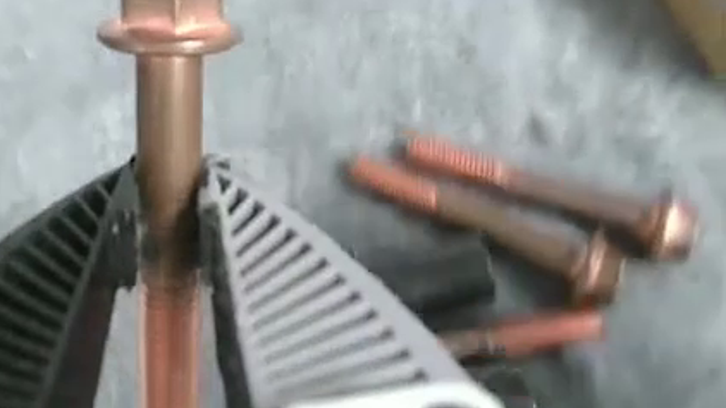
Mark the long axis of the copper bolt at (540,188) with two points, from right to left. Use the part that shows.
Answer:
(695,239) and (406,144)
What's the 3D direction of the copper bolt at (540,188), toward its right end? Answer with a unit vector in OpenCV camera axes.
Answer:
(0.93, 0.33, -0.13)
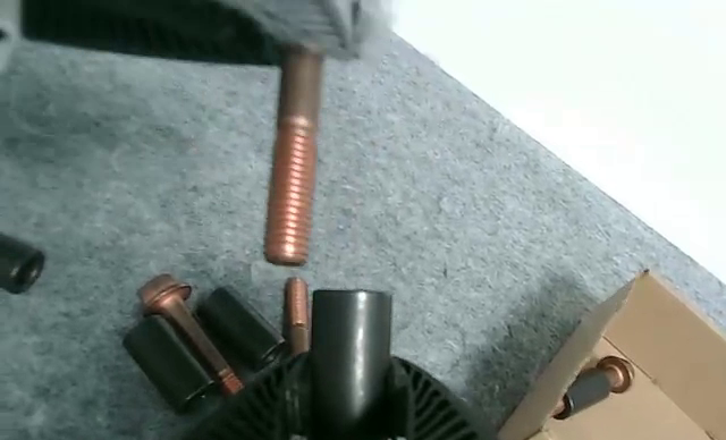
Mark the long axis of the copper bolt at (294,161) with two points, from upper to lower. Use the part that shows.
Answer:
(305,48) and (285,265)
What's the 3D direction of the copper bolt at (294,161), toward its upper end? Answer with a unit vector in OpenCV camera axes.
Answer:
(0.08, -0.98, 0.17)
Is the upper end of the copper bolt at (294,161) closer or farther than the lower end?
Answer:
Farther
